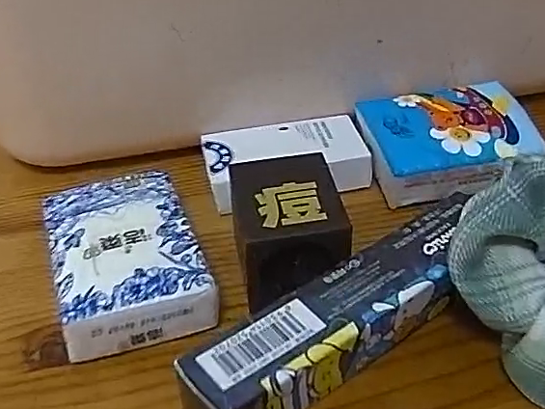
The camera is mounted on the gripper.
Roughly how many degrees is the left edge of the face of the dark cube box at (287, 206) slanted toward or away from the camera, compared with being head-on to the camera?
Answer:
1° away
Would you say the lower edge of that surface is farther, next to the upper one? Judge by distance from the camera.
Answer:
nope
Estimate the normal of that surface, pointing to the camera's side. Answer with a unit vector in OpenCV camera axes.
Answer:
(-0.03, -0.77, -0.64)
